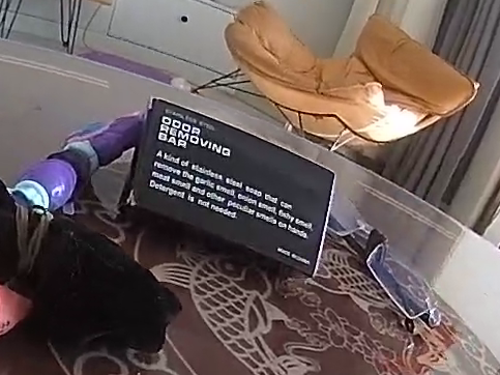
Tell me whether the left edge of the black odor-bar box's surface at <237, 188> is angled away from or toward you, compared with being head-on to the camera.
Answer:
toward
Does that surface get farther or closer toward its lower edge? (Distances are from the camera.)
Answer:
closer
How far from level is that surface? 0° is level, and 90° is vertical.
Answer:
56°
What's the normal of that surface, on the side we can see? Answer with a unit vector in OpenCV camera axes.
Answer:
x=0.36, y=-0.14, z=-0.92
